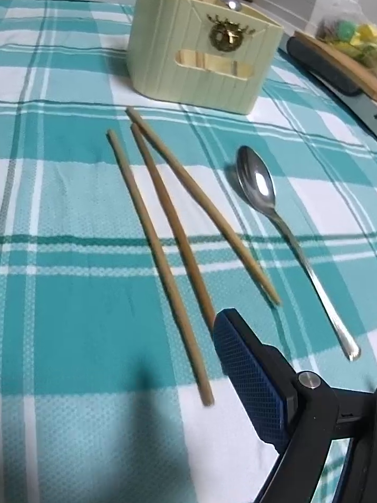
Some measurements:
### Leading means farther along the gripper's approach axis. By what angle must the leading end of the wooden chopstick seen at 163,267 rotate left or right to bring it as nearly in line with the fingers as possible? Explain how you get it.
Ends: upper 108,130; lower 210,405
Axis, lower to upper (right, down, forward): x=-0.36, y=-0.81, z=0.46
Fingers: x=-0.29, y=-0.35, z=0.89
Result: turn it 14° right

